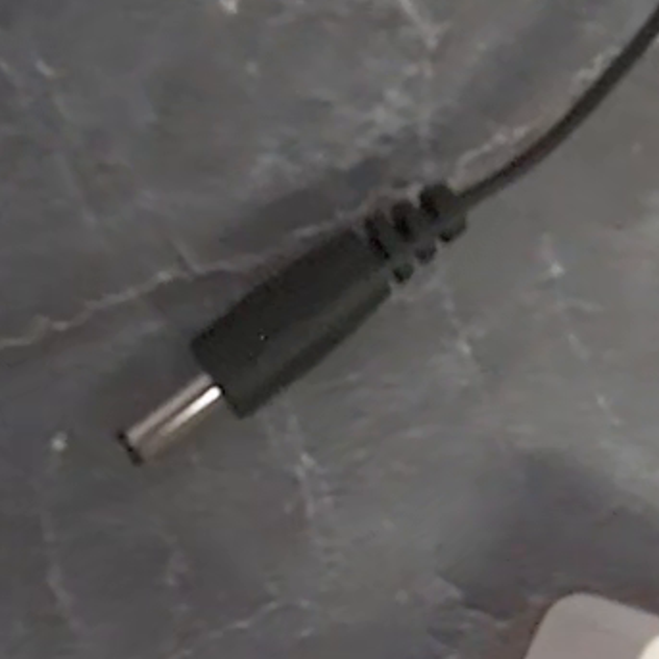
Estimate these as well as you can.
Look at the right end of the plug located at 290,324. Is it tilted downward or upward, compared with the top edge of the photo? Upward.
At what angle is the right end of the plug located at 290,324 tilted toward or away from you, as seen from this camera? 1 deg away from me.
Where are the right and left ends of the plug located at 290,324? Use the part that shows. 456,191 and 127,454
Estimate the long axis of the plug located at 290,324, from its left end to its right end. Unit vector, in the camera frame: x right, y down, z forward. (0.80, -0.59, 0.04)
